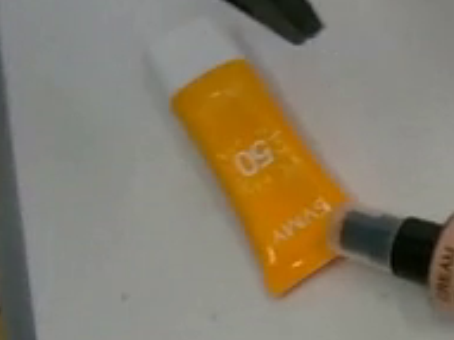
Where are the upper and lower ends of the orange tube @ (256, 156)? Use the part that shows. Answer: (182, 26) and (322, 274)
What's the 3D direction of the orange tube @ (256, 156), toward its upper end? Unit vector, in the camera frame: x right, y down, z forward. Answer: x=-0.38, y=-0.75, z=0.54
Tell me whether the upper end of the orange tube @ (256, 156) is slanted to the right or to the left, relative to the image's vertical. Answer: to the left
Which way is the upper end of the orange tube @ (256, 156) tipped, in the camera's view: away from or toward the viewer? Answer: away from the viewer
